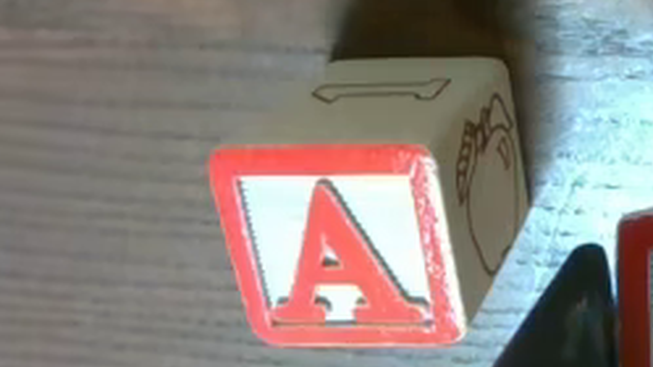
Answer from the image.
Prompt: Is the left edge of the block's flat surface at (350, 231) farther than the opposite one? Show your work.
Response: Normal (right, down, forward): x=-0.44, y=0.46, z=-0.77
Result: yes

